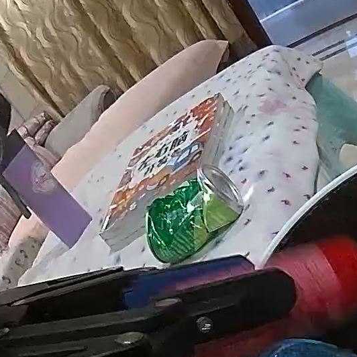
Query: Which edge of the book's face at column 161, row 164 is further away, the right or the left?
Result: Left
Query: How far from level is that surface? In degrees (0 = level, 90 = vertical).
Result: 2°
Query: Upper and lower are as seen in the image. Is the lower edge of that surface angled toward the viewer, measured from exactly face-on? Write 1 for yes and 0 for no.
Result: 1
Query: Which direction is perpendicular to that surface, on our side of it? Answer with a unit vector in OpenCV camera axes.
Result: [-0.64, -0.67, -0.36]
